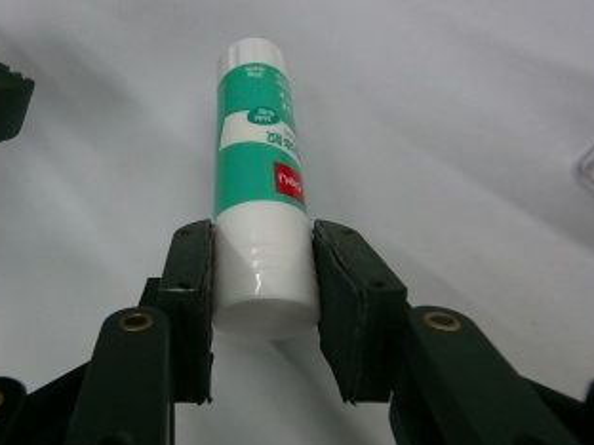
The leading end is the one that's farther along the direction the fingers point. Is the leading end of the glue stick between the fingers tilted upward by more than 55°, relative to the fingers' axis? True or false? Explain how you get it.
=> Ends: upper x=246, y=39; lower x=272, y=338
Axis, lower to upper (right, down, forward): x=-0.12, y=-0.79, z=0.60
Fingers: x=-0.17, y=-0.30, z=0.94
Result: false
